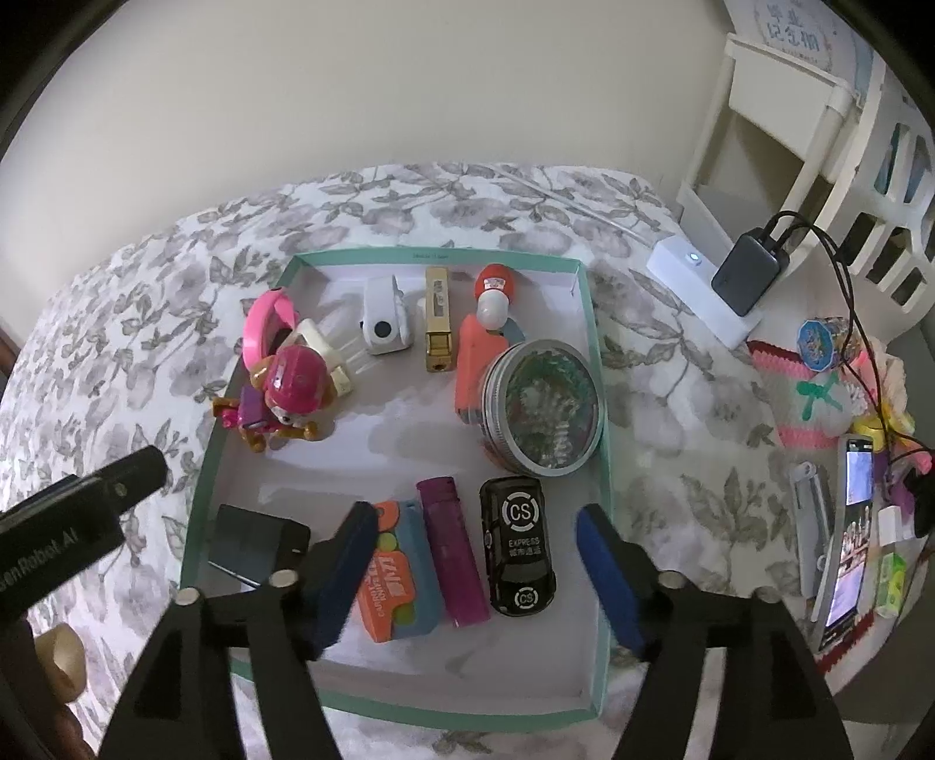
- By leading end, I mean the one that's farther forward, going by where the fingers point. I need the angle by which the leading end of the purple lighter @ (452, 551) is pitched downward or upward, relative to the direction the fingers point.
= 50 degrees up
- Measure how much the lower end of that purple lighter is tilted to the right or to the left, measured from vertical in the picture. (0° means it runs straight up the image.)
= 14 degrees right
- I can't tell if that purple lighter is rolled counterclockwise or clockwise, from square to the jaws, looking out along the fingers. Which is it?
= CCW
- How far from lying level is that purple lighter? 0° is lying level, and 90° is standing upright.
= 1 degree
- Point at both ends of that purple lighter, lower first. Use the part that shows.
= (471, 624) and (434, 477)
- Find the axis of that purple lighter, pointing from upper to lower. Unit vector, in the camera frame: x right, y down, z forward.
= [0.24, 0.84, -0.49]
